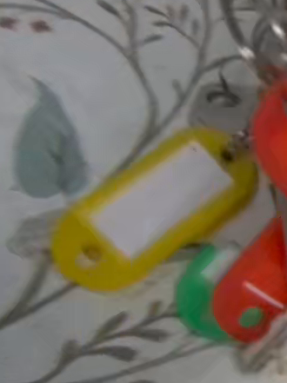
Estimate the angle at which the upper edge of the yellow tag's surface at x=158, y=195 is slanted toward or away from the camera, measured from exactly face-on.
31° away

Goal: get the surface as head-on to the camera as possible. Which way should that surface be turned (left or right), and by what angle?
Turn it 17° right

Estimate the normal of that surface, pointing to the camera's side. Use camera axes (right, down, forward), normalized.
[-0.26, -0.50, -0.82]

